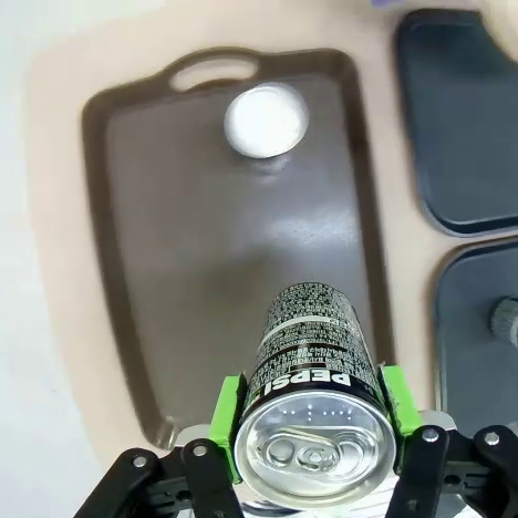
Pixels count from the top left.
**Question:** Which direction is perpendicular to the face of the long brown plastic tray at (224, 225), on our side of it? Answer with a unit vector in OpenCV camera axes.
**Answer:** (-0.03, 0.13, -0.99)

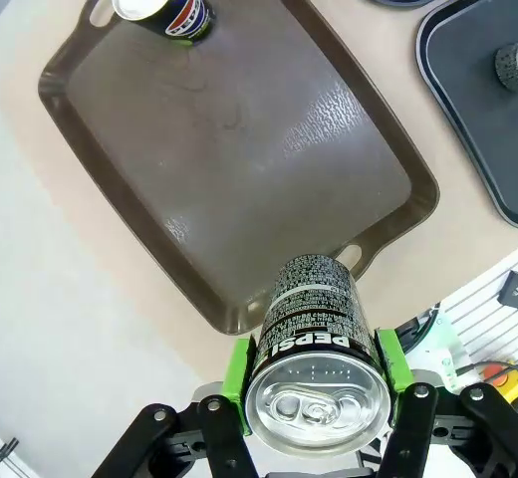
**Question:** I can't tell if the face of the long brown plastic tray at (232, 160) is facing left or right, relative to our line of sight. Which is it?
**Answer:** Left

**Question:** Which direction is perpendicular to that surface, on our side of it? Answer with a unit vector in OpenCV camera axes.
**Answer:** (-0.15, 0.34, -0.93)

